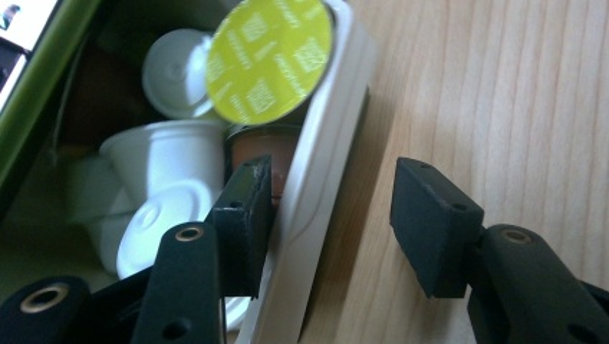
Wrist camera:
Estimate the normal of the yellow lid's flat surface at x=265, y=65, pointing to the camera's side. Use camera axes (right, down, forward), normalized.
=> x=-0.39, y=-0.17, z=-0.90
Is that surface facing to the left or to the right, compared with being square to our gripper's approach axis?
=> To the left.
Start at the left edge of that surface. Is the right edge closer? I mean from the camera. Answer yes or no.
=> Yes.
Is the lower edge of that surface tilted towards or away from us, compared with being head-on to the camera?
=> Towards us.
